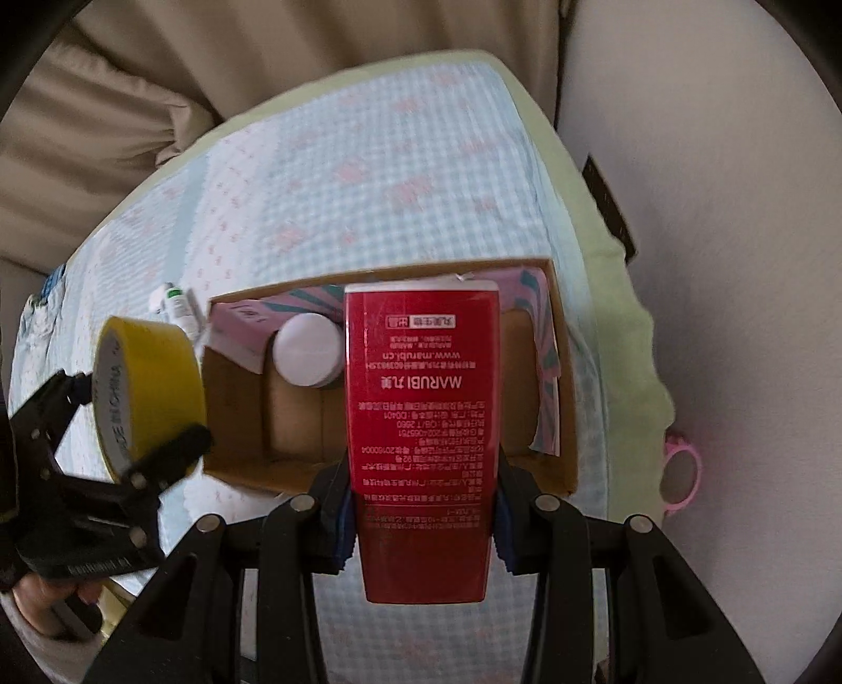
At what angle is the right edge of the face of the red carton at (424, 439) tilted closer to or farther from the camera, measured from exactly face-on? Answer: closer by 1 degree
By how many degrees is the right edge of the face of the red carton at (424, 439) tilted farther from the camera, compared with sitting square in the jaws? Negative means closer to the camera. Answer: -1
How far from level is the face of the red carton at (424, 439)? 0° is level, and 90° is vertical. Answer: 14 degrees
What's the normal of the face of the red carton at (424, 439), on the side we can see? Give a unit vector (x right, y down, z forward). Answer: x=-0.03, y=-0.02, z=-1.00
